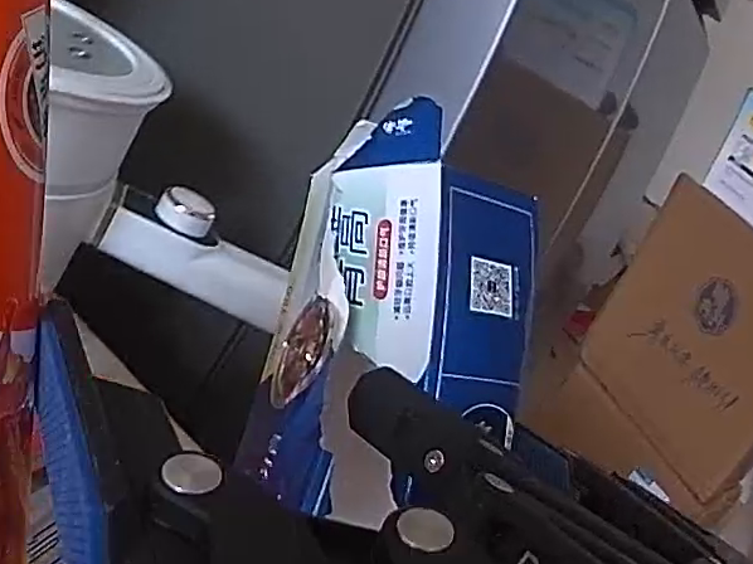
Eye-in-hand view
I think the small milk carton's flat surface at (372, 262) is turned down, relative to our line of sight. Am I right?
No
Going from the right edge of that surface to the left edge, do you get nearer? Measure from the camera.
No
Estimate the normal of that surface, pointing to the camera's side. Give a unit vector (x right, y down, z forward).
[-0.57, -0.24, -0.79]
